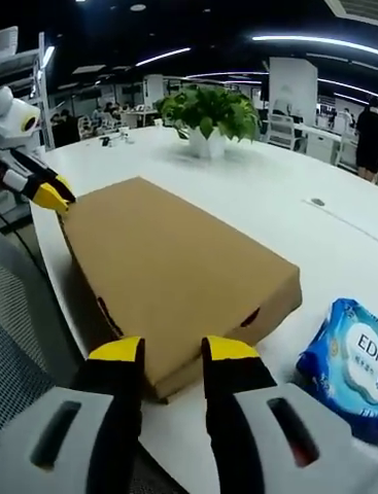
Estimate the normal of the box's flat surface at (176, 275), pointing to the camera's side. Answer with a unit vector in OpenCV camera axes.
[-0.01, -0.77, -0.63]
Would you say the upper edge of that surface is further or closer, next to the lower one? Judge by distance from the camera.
Further.
